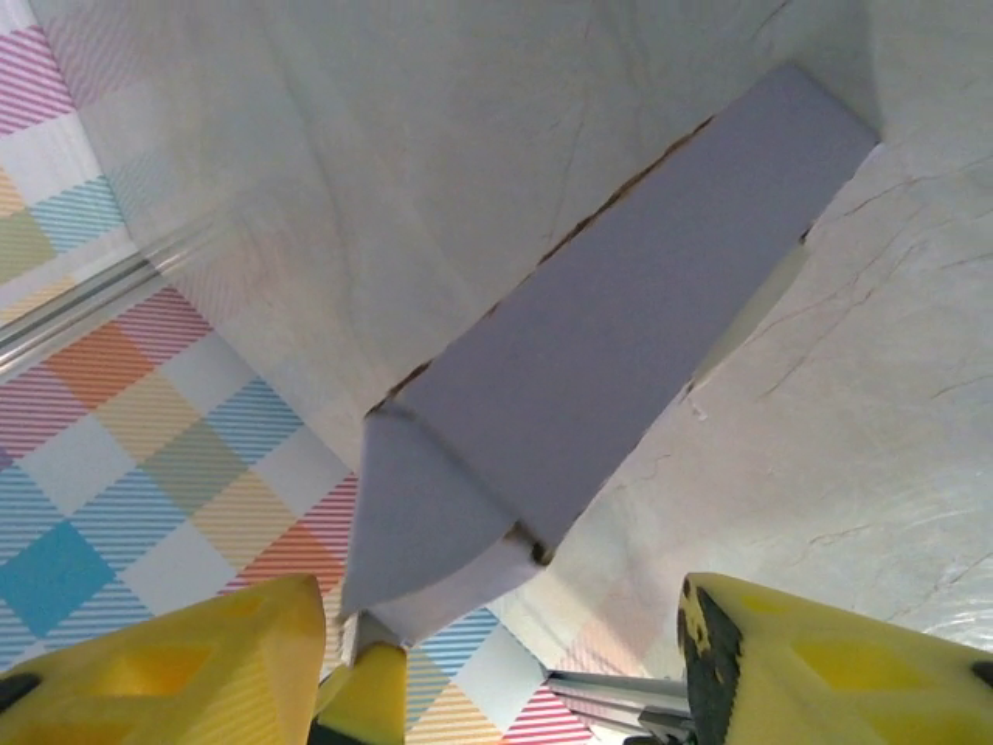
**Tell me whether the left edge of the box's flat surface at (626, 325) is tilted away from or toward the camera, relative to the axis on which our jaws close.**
toward the camera

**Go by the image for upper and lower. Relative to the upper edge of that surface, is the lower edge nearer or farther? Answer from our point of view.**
nearer

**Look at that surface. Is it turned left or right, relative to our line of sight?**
right

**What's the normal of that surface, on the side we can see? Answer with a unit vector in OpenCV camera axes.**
(0.21, -0.42, -0.89)

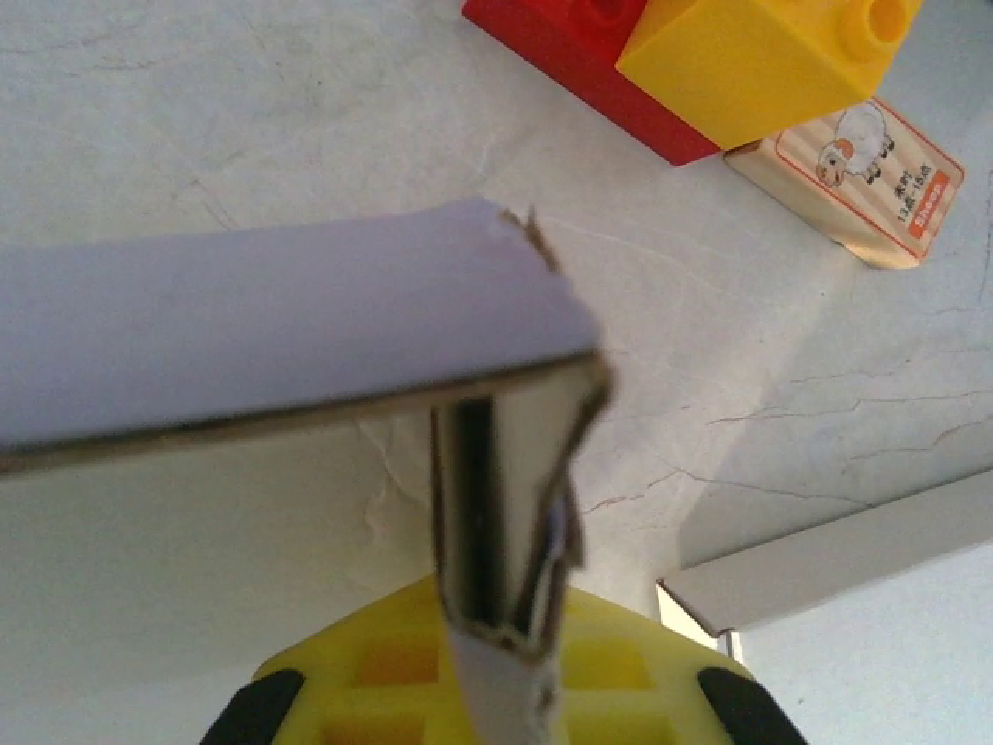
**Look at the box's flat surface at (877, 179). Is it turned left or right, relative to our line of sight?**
right

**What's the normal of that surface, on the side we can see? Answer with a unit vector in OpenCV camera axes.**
(0.26, 0.15, -0.95)

